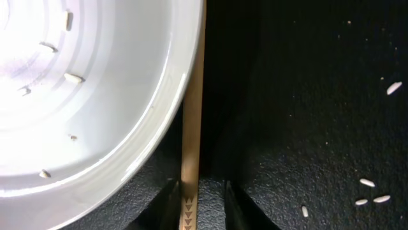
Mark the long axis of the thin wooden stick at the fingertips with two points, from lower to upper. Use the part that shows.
(x=184, y=229) and (x=204, y=0)
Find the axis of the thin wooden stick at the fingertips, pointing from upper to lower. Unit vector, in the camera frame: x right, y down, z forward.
(-0.09, 0.98, 0.15)
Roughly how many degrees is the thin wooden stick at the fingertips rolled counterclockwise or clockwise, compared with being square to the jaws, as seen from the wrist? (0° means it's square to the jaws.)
CW by 5°
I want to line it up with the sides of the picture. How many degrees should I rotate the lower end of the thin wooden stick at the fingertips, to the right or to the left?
Turn it right by 5°
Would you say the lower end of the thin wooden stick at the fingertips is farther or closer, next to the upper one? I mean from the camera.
Farther
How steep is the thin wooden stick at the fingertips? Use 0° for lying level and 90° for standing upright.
1°
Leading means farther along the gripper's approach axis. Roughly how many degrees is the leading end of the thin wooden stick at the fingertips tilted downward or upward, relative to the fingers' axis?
Up by 74°
